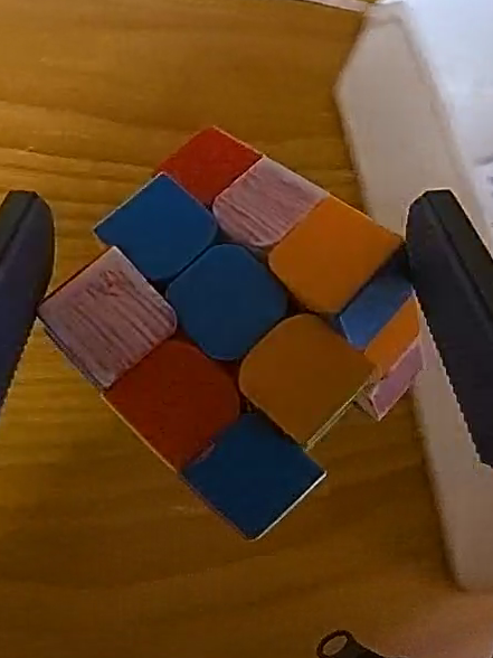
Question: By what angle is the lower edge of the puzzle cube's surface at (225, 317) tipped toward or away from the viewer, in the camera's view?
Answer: Toward the viewer by 5°

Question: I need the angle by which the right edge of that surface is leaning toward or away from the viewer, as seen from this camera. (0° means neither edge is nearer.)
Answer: Toward the viewer by 5°

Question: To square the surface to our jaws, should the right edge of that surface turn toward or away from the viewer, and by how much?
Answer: Turn it away from the viewer by 5°

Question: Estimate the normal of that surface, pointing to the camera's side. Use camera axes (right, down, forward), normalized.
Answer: x=-0.05, y=-0.07, z=-1.00

